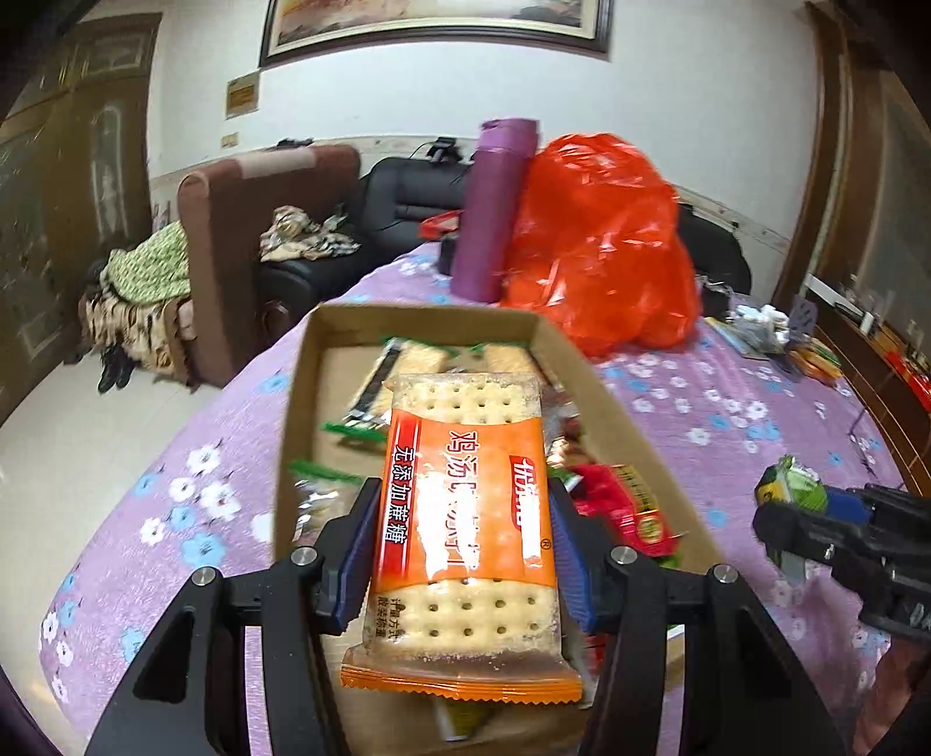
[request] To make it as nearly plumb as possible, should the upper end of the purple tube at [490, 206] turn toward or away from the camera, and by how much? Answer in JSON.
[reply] {"turn": "toward", "degrees": 10}
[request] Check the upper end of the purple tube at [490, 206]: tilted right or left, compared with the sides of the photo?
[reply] Right
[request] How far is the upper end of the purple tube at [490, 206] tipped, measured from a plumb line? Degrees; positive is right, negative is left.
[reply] 3
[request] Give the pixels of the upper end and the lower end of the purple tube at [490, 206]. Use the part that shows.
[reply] [511, 114] and [469, 301]
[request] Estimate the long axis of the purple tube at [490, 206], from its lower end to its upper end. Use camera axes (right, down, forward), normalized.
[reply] [0.20, -0.86, -0.46]
